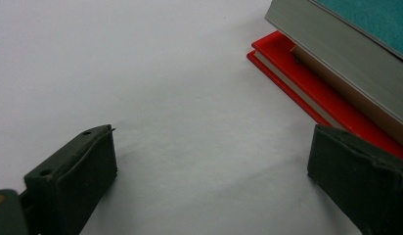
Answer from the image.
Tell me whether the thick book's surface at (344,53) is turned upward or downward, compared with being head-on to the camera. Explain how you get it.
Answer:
Normal (right, down, forward): (-0.80, 0.46, -0.39)
Result: Down
